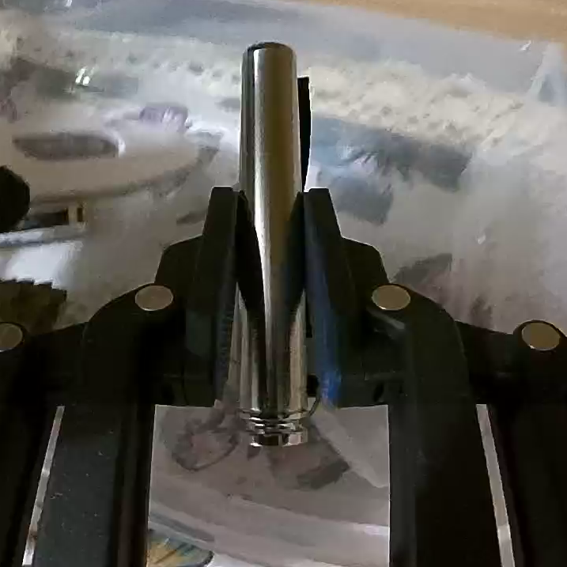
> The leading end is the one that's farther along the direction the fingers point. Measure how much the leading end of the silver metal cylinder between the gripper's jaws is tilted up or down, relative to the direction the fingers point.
44 deg up.
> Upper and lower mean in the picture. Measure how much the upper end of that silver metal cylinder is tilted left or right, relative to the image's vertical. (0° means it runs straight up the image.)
1 deg left.
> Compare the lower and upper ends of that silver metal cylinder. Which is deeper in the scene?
The upper end.
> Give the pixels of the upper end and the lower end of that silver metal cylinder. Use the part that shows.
(269, 43) and (274, 445)
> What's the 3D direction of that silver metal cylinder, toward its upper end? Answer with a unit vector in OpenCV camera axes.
x=-0.02, y=-0.99, z=0.15
